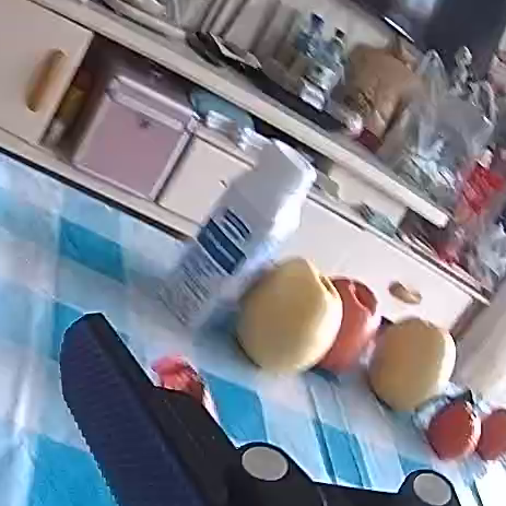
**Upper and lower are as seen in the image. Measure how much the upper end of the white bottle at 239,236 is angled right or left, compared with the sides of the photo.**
Right by 38°

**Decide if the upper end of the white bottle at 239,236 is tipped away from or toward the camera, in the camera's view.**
Toward

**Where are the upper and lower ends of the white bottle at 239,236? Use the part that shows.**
300,154 and 173,315

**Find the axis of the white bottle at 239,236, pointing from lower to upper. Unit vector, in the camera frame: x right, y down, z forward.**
x=0.64, y=-0.73, z=-0.24

